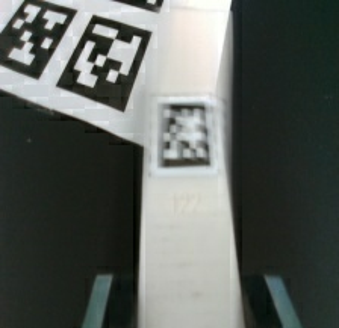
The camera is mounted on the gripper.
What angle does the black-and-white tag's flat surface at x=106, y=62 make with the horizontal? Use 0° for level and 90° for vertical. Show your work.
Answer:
Normal (right, down, forward): (-0.03, -0.64, -0.77)
Up: (-0.04, -0.64, -0.77)
Result: 0 degrees
